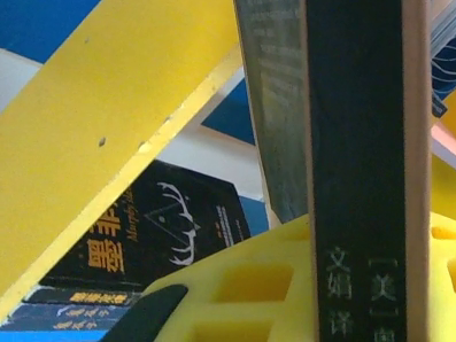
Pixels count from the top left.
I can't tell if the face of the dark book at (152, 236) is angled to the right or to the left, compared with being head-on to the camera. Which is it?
right
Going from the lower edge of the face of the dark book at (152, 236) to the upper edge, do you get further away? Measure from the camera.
yes
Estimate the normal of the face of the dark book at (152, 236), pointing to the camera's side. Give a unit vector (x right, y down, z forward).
(0.64, -0.60, -0.48)
